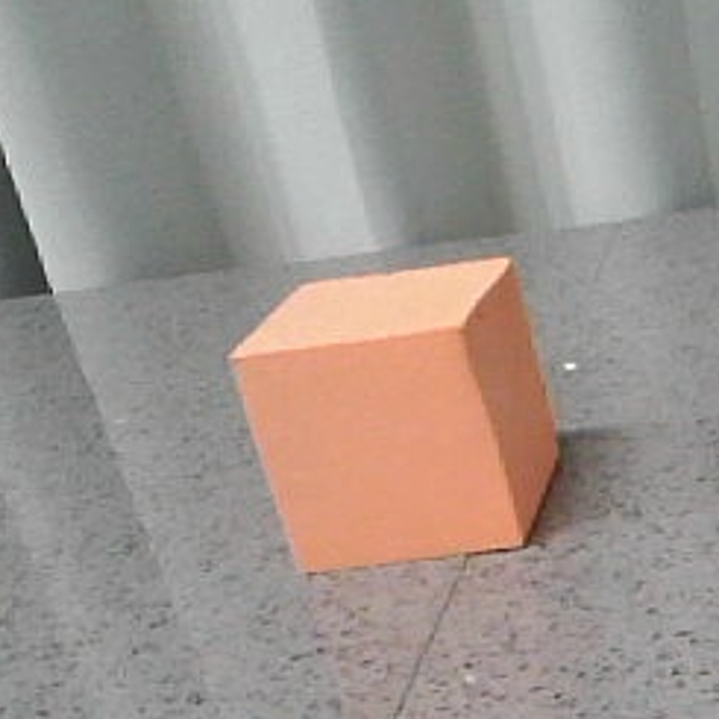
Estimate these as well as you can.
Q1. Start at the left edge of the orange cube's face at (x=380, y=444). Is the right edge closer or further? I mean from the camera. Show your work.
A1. Normal (right, down, forward): x=-0.25, y=0.33, z=-0.91
Result: closer

